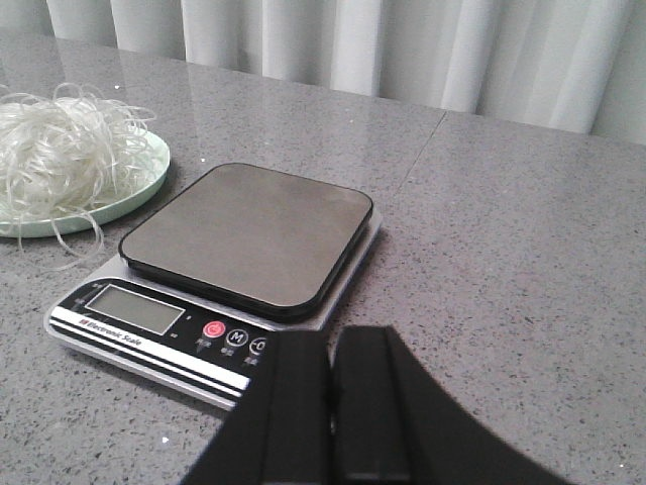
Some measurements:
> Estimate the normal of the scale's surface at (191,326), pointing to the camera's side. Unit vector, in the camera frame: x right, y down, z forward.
[0.01, -0.75, -0.67]
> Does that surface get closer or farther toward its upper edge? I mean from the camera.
farther
